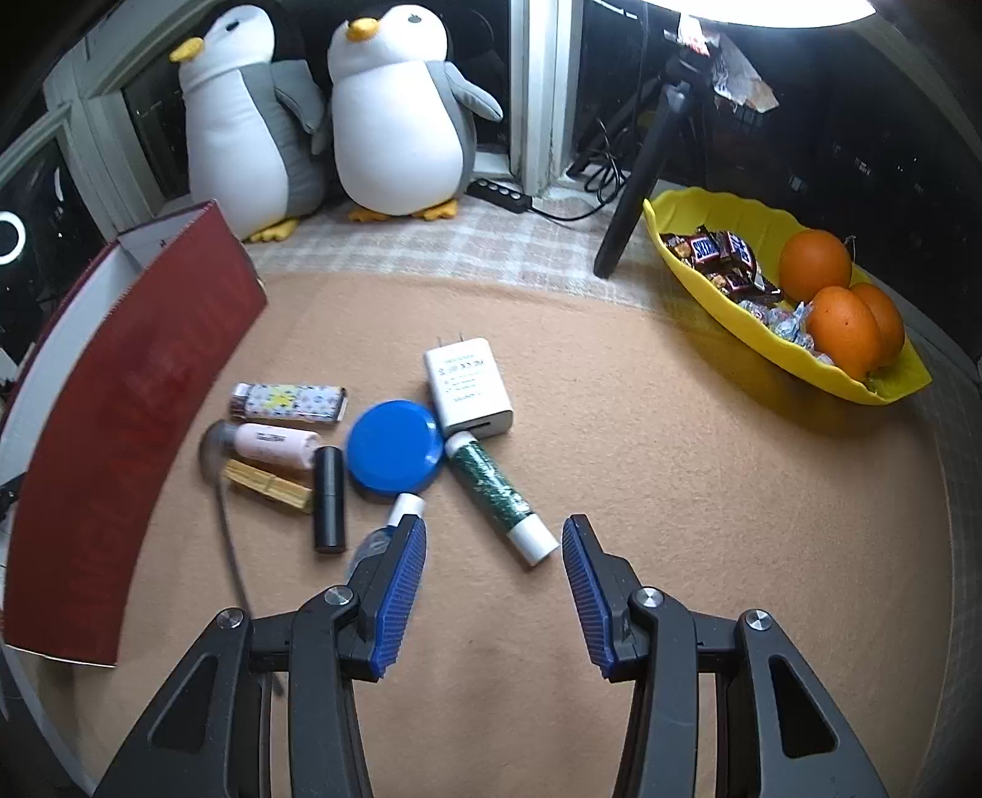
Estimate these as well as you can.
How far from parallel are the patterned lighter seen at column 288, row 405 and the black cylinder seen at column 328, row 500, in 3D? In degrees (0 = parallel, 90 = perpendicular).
77 degrees
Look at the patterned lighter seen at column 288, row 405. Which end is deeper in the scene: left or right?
the left end
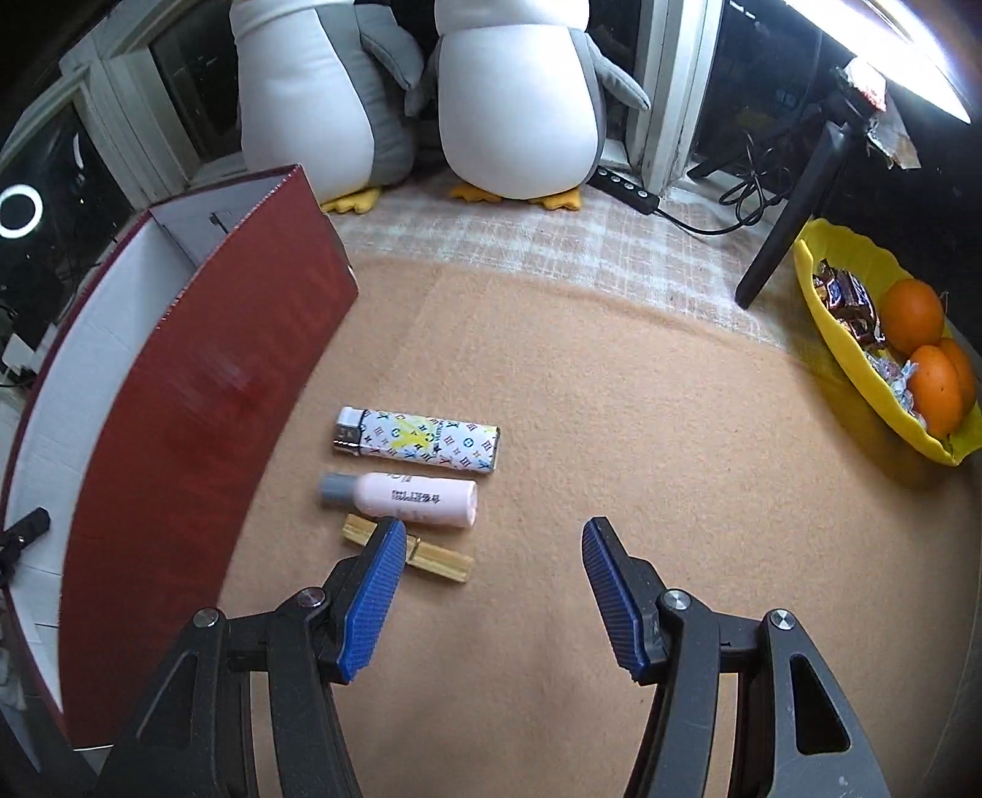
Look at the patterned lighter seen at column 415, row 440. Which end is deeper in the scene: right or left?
the left end
